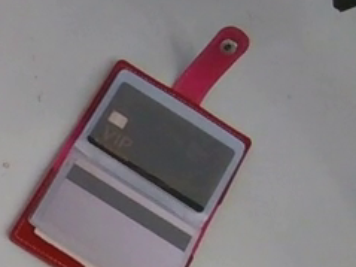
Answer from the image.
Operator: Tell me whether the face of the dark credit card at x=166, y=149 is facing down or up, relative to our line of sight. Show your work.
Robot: Normal (right, down, forward): (0.52, -0.45, -0.73)
Result: up
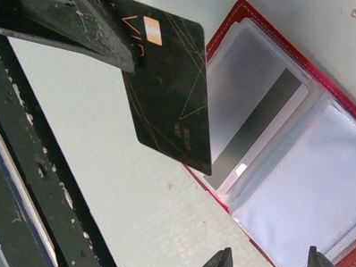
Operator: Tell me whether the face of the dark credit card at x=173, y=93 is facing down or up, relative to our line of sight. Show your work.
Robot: Normal (right, down, forward): (-0.61, 0.49, -0.62)
Result: down
